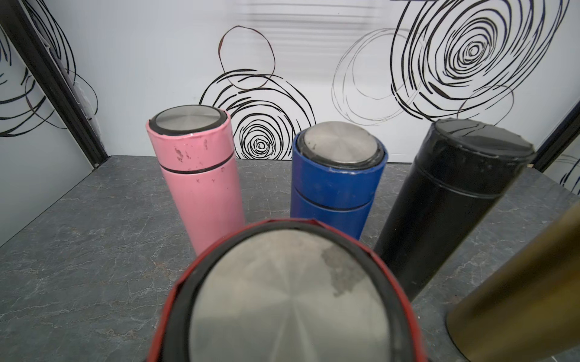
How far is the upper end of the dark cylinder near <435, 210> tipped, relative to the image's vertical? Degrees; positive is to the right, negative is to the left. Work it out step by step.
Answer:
Ends: upper <489, 124>; lower <389, 283>
Result: 32
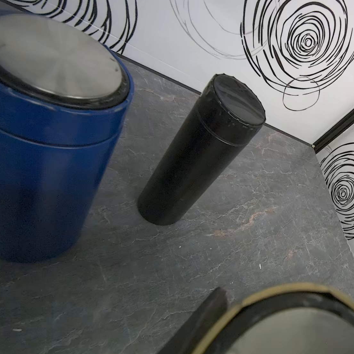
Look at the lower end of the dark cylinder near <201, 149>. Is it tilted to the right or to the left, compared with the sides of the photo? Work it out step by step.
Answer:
Ends: lower <151, 222>; upper <245, 85>
Result: left
